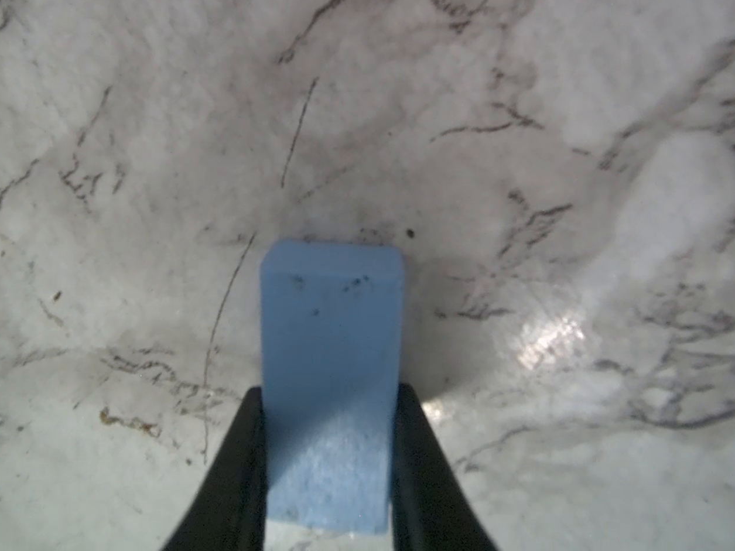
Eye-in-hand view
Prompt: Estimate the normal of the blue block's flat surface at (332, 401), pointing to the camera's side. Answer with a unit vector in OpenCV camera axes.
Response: (-0.02, 0.38, -0.93)

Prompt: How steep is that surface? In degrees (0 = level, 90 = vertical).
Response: 4 degrees.

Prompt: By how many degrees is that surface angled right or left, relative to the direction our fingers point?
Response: 7 degrees left.

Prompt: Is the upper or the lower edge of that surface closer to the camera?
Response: Upper.

